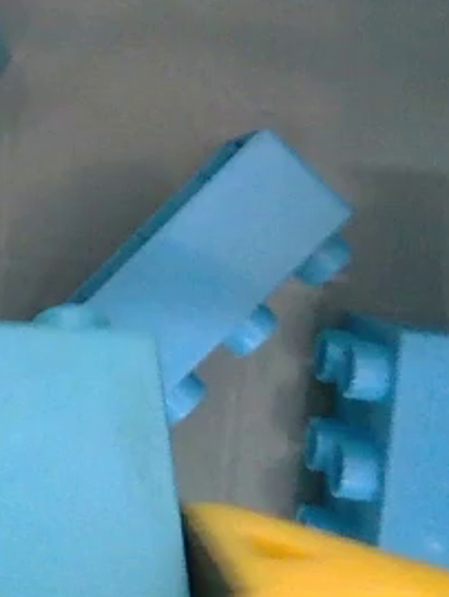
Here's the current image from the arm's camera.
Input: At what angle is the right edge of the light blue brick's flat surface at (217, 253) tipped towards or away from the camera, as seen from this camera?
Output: away from the camera by 6 degrees
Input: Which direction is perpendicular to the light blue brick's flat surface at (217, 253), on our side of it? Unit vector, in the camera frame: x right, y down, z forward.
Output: (0.11, 0.02, -0.99)
